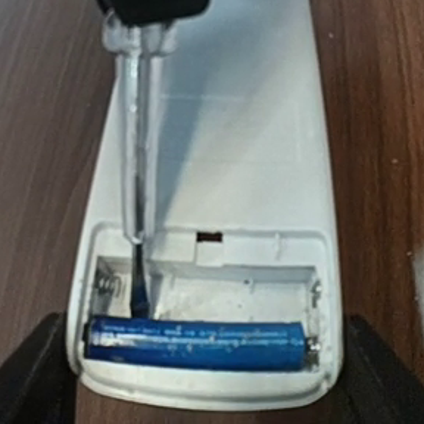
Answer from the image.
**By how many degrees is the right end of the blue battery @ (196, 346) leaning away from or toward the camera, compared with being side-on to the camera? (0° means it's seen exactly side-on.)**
toward the camera by 2 degrees

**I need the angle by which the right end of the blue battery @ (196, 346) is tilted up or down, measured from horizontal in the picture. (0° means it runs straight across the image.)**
down by 3 degrees

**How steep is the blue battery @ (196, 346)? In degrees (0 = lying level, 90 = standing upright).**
38 degrees

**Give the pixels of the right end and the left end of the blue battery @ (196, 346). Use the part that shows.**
(307, 349) and (85, 336)

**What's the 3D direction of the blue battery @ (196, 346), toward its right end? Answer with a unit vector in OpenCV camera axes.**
x=1.00, y=0.04, z=-0.01

